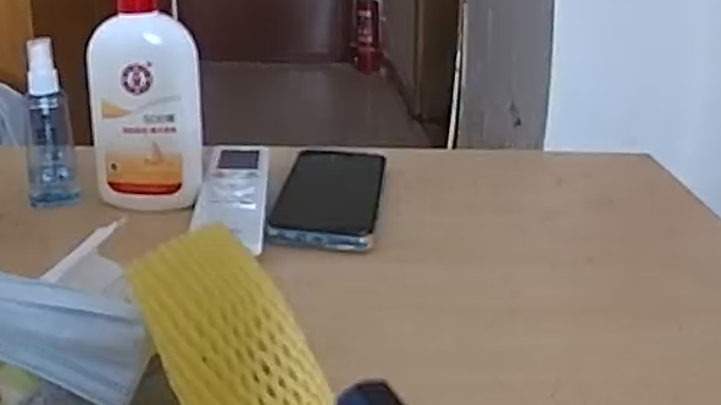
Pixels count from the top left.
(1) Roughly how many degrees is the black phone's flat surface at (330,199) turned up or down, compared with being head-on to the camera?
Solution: 67° up
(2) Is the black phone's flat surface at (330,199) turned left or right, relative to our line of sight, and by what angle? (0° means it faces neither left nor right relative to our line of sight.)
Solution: 6° right
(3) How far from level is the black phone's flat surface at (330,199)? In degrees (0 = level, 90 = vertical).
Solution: 1°
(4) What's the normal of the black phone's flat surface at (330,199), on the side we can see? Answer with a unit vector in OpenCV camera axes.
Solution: (0.06, -0.92, -0.39)
